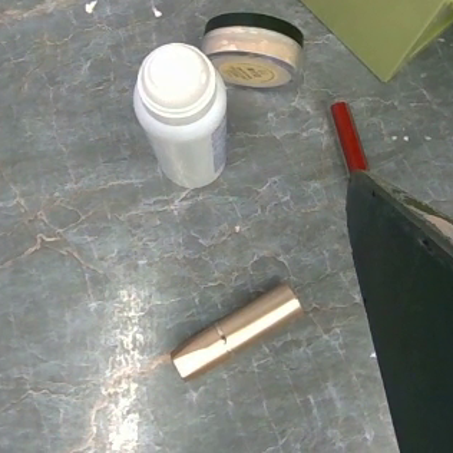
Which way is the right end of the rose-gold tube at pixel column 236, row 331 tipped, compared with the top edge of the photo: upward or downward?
up
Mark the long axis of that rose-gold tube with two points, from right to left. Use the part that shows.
column 295, row 295 and column 176, row 367
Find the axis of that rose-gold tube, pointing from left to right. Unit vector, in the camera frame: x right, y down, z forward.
(0.86, -0.51, 0.05)
